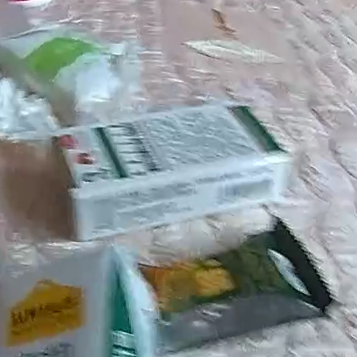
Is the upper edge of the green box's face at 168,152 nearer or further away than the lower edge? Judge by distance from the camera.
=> further away
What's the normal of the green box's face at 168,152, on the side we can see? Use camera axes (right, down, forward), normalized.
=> [0.07, -0.76, -0.65]
